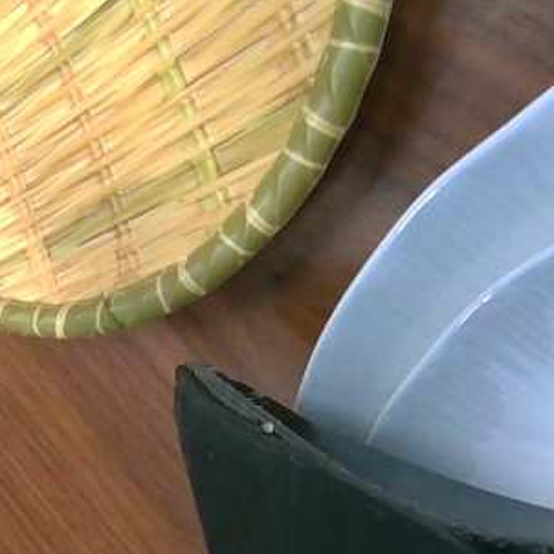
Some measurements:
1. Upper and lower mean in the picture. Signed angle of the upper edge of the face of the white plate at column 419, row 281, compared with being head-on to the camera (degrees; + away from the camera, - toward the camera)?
-11
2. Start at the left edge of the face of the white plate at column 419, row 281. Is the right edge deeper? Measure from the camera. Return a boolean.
False
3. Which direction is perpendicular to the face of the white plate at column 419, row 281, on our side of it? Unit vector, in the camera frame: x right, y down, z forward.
(-0.41, 0.17, -0.89)
